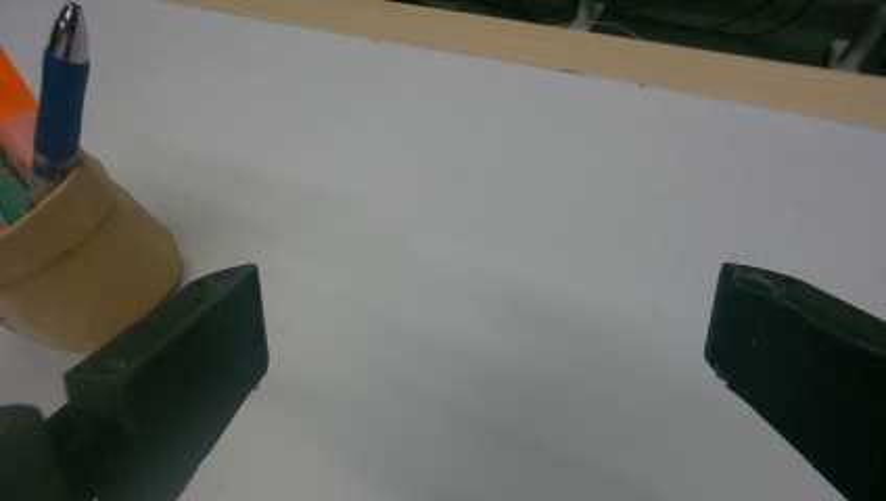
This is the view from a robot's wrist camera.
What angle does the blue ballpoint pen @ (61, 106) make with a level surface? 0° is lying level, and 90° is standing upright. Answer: 47 deg.
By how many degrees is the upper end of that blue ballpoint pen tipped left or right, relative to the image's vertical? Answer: 8 deg right.
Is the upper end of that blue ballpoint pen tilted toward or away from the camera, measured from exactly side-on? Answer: Toward.
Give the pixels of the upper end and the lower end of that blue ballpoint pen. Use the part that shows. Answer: (75, 3) and (46, 203)
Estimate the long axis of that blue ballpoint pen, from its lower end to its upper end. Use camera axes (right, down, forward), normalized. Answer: (0.43, -0.84, -0.34)
